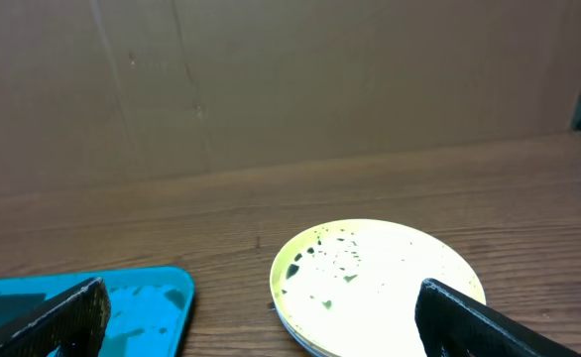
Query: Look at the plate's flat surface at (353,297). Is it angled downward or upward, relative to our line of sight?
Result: upward
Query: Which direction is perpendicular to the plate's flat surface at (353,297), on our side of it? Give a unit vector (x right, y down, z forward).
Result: x=-0.08, y=-0.88, z=-0.46
